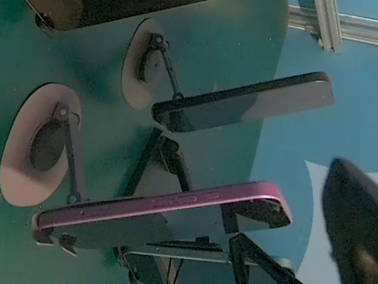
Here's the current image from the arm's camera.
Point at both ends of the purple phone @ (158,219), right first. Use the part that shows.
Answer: (287,202) and (33,235)
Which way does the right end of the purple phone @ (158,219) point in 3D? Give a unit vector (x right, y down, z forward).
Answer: [0.96, -0.18, -0.19]
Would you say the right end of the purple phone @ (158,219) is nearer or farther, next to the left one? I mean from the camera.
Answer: nearer
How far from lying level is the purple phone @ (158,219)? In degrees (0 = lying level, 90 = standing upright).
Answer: 61°
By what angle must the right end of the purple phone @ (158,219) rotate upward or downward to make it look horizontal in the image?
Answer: turn it 7° downward
